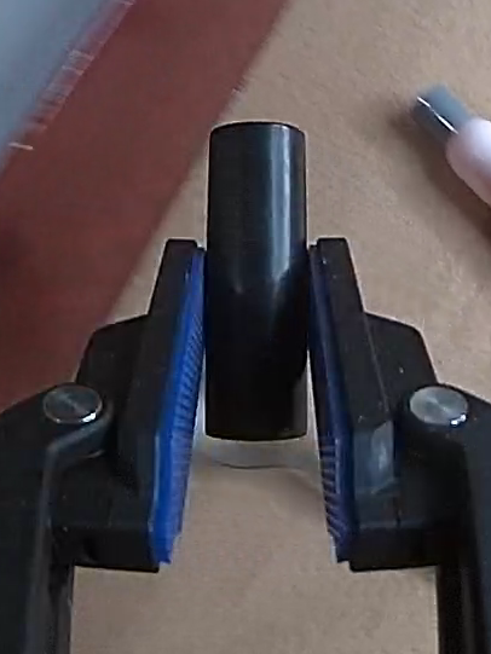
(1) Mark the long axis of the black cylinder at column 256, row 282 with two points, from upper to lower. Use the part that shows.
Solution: column 263, row 122 and column 248, row 441
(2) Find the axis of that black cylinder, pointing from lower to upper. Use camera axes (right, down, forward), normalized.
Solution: (0.05, -1.00, -0.06)
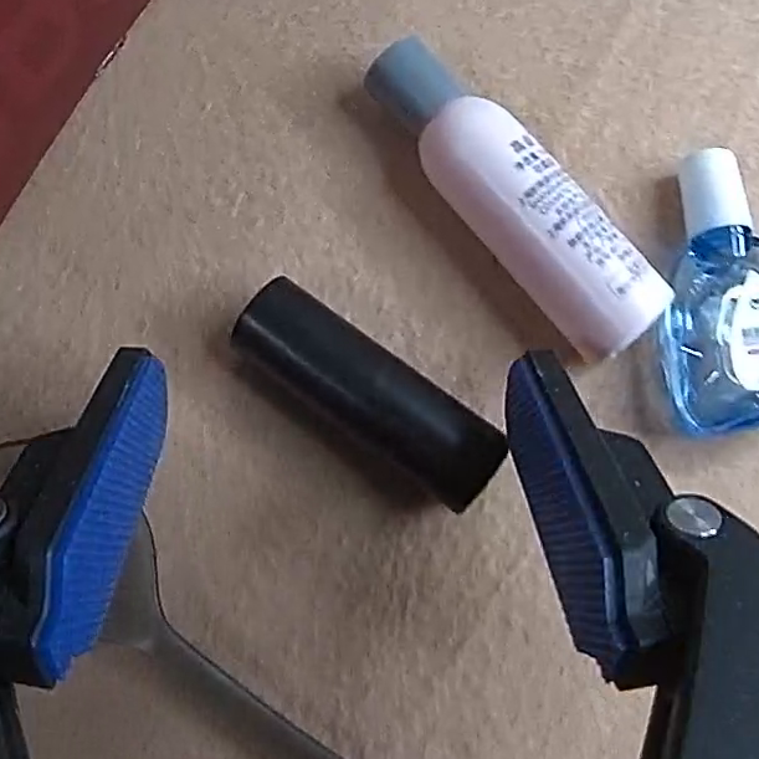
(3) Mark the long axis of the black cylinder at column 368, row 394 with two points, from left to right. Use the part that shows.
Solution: column 249, row 301 and column 489, row 484
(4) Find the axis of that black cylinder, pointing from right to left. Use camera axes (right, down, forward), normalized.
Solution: (-0.79, -0.61, 0.05)
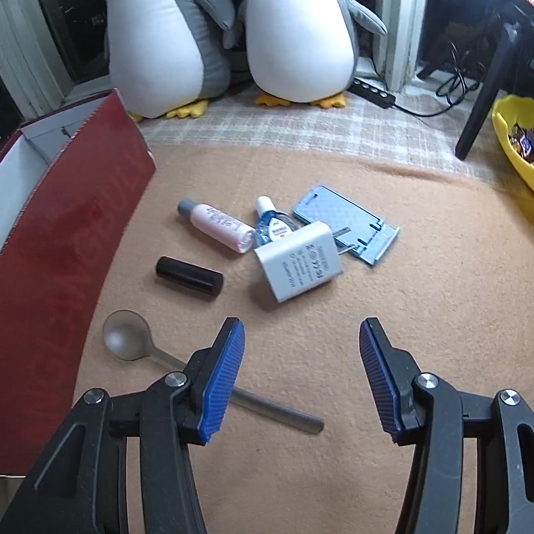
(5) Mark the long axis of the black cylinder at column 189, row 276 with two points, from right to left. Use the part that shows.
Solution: column 222, row 287 and column 156, row 264
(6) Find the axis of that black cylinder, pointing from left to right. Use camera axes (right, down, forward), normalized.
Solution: (0.93, 0.26, -0.26)
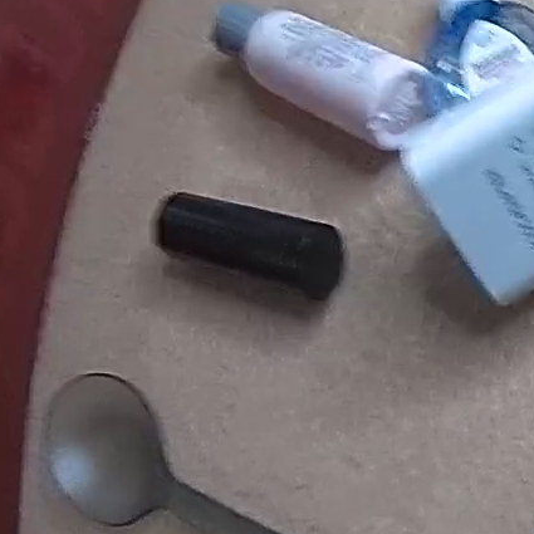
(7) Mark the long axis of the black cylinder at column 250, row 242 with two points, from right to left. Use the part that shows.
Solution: column 344, row 266 and column 157, row 217
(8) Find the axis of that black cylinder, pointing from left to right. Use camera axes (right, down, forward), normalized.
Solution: (0.77, 0.20, -0.60)
